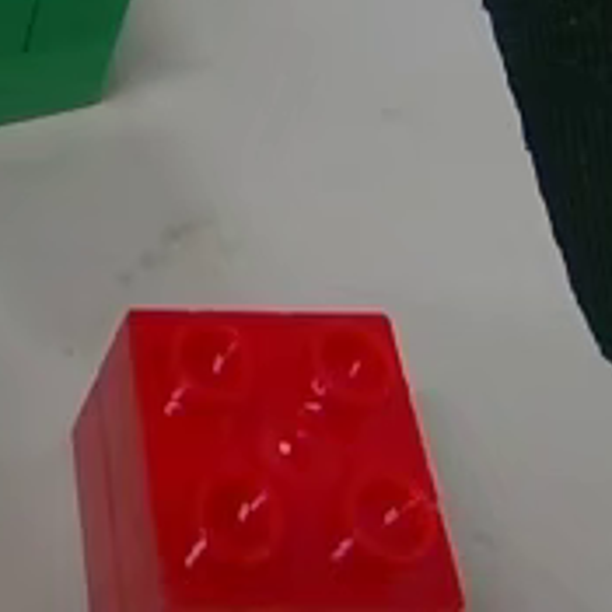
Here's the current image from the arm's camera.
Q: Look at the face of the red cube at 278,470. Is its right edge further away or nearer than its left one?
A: Further away
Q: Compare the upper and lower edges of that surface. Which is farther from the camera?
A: The upper edge
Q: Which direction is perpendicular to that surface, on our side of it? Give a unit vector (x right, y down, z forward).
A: (0.26, -0.46, -0.85)
